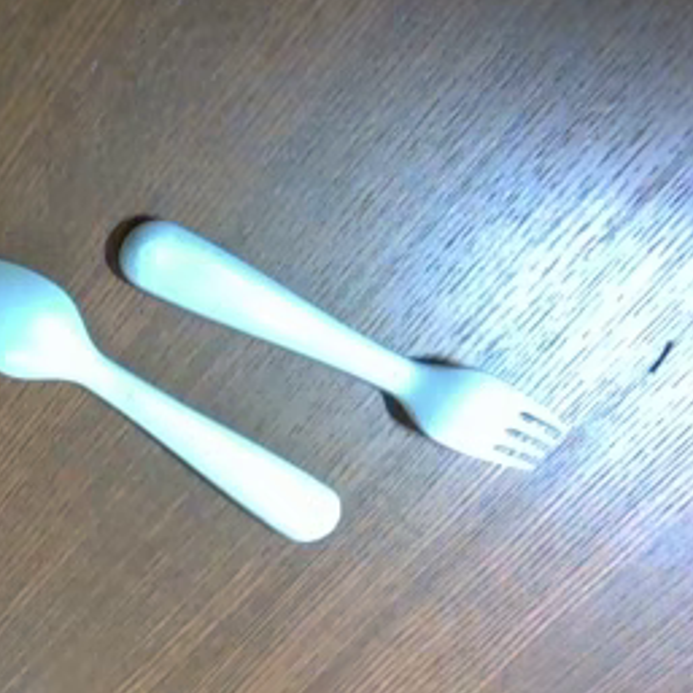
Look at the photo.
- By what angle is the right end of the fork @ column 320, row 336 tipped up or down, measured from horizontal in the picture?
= Down by 27 deg
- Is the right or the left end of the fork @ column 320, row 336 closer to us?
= Left
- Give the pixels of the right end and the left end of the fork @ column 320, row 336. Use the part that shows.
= column 549, row 452 and column 125, row 238
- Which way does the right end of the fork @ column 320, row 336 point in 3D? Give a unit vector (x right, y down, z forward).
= [0.78, 0.45, 0.43]
